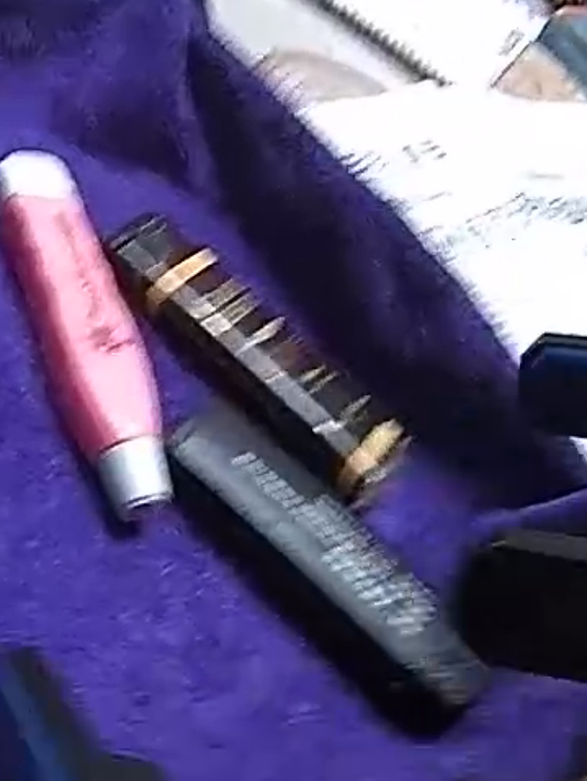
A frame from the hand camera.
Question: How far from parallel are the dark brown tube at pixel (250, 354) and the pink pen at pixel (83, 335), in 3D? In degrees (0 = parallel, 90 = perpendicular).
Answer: 31°

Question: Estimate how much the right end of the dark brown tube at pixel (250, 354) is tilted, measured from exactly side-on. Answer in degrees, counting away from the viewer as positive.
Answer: -7

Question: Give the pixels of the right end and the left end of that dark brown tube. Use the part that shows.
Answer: (377, 482) and (115, 232)

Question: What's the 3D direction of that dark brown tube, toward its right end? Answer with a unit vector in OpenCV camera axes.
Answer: [0.73, 0.68, -0.07]

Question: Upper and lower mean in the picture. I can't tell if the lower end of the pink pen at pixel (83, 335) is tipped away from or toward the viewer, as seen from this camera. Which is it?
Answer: toward

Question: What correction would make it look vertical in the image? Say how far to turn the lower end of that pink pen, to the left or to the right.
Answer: turn it 20° left

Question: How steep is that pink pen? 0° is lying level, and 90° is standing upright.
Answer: 3°

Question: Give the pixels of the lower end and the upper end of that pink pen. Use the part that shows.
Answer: (145, 520) and (12, 153)

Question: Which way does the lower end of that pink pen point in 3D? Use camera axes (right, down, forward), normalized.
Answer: [0.38, 0.81, -0.44]

